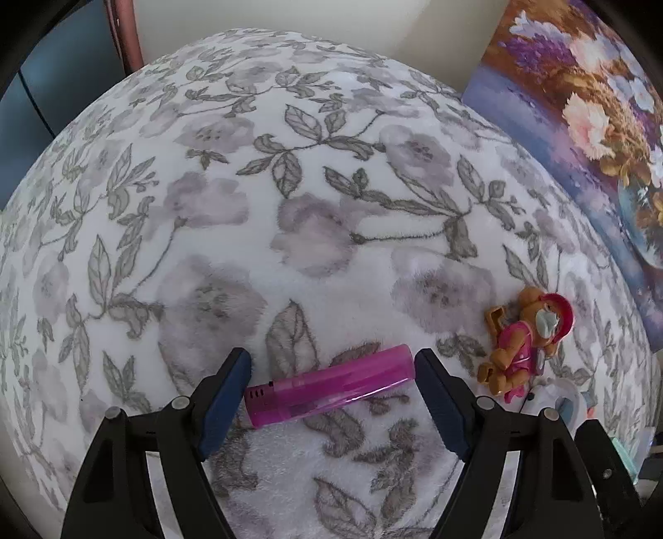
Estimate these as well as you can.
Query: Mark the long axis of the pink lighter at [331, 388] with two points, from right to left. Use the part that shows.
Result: [412, 358] and [247, 410]
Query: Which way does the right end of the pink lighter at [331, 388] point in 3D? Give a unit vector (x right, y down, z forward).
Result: [0.94, -0.22, 0.24]
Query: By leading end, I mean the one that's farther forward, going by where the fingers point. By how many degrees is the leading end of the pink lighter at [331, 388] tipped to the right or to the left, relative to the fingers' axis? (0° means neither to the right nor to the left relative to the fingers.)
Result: 74 degrees to the right.
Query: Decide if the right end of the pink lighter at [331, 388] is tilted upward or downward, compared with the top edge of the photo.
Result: Upward.
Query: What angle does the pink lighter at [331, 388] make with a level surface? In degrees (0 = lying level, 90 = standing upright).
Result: 3 degrees.
